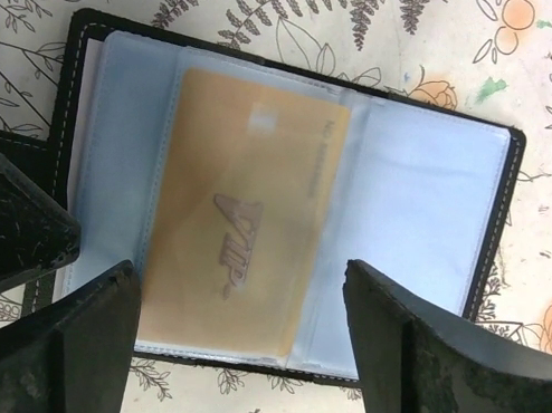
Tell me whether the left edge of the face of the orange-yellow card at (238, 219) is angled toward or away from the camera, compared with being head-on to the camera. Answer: Toward.
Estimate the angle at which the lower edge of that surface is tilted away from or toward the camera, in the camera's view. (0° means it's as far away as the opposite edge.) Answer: Away by 11°.
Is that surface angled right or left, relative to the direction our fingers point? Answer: Right.
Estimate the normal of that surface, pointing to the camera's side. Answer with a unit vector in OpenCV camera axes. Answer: [0.27, 0.16, -0.95]
